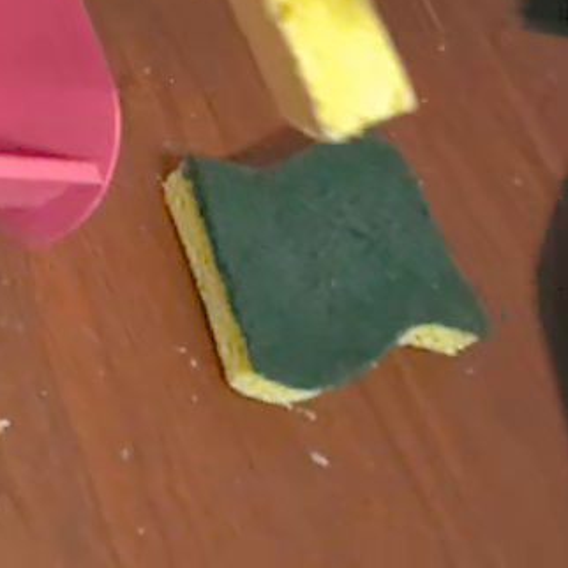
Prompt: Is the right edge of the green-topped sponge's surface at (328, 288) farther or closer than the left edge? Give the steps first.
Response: Normal (right, down, forward): (0.54, -0.35, -0.77)
Result: farther

